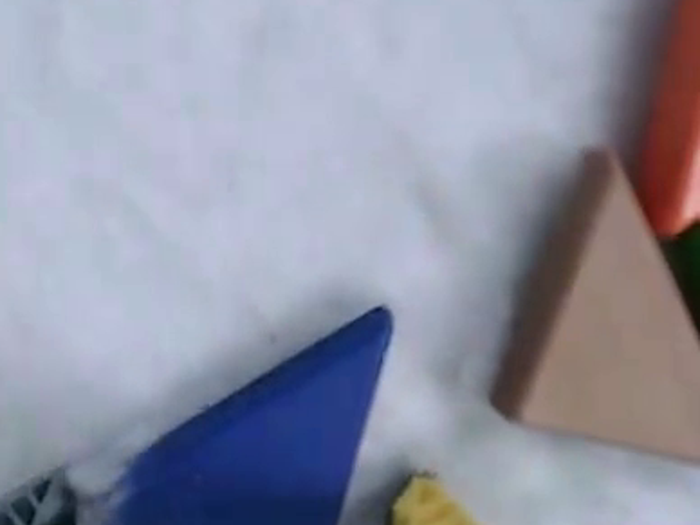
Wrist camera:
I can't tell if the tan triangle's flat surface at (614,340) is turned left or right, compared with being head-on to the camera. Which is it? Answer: right
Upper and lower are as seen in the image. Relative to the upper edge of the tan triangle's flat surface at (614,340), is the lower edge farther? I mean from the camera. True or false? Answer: true
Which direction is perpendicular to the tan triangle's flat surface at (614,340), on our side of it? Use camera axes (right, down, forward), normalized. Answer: (0.23, 0.28, -0.93)
